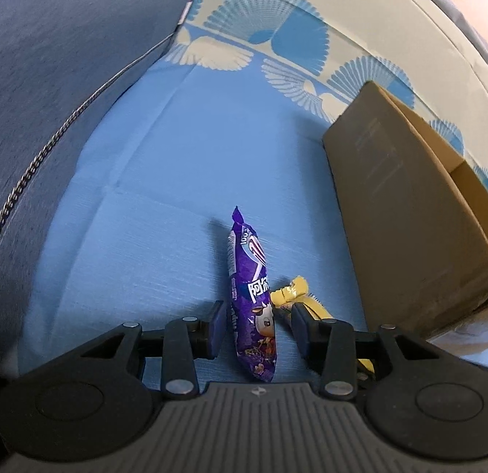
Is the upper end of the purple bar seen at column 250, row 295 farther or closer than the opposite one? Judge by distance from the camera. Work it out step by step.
Ends: upper column 240, row 206; lower column 260, row 383
Axis, lower to upper (right, down, forward): x=-0.09, y=-0.86, z=0.50
Result: Farther
